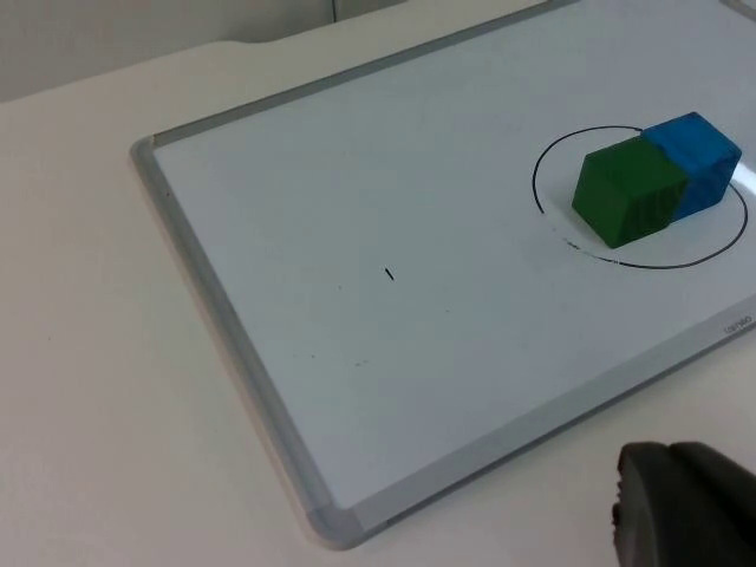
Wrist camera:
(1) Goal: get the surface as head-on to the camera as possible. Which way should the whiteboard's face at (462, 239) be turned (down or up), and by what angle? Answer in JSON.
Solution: {"turn": "down", "degrees": 45}
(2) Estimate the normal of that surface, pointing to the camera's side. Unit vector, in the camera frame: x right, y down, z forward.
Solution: (-0.05, -0.66, -0.75)
